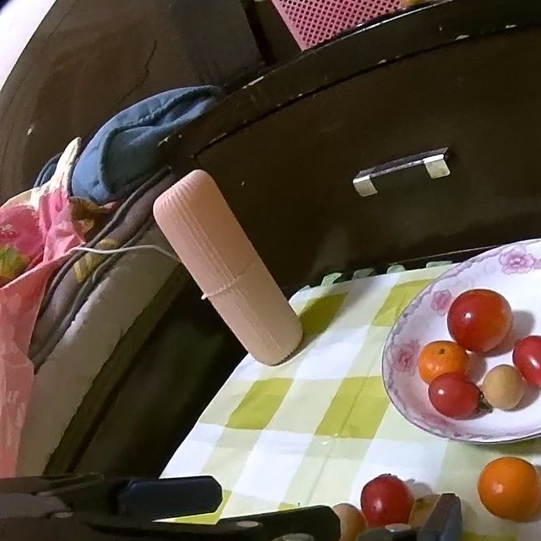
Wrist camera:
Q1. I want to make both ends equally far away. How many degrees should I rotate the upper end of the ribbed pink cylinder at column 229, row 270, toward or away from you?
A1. Turn it 16° away from me

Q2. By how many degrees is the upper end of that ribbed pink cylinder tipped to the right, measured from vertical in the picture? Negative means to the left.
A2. -32

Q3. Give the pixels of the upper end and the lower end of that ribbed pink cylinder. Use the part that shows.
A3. column 178, row 181 and column 287, row 358

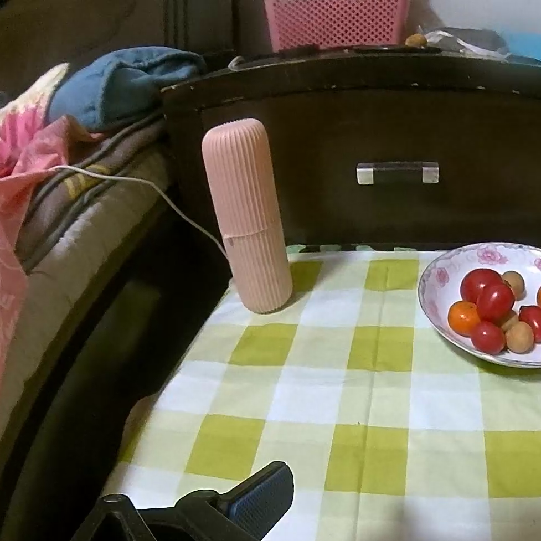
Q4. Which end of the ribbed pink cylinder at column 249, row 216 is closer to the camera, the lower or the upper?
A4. Upper

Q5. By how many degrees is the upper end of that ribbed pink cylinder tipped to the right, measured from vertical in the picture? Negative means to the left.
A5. -13

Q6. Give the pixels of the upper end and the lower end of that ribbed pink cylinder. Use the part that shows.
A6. column 230, row 122 and column 273, row 311

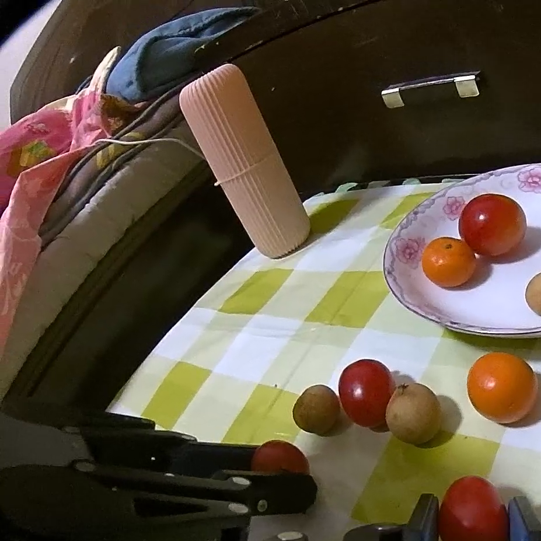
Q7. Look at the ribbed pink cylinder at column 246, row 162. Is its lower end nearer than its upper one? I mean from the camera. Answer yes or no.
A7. No

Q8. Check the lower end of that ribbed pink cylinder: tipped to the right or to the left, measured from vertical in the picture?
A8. Right

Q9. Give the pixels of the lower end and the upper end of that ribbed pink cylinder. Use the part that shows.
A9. column 290, row 251 and column 208, row 73

